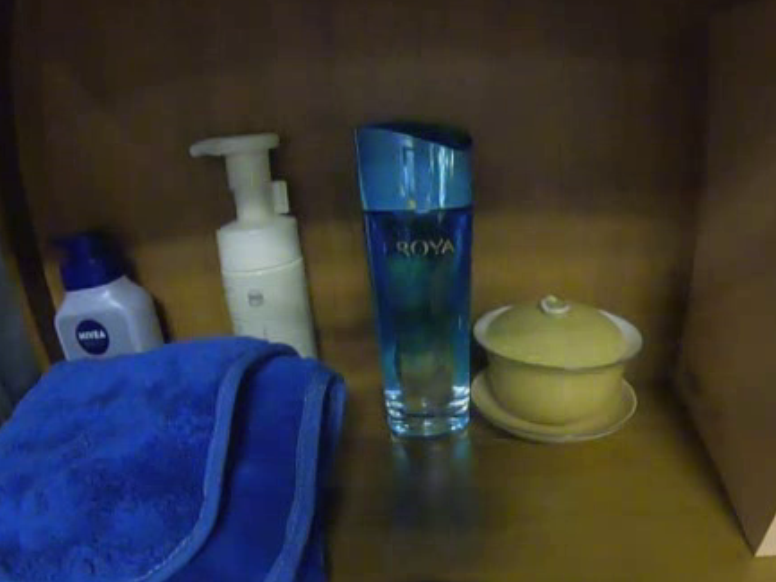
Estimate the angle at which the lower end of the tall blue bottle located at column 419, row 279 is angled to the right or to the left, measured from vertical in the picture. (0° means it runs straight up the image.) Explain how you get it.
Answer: Ends: lower column 431, row 437; upper column 408, row 122
Result: 4° right
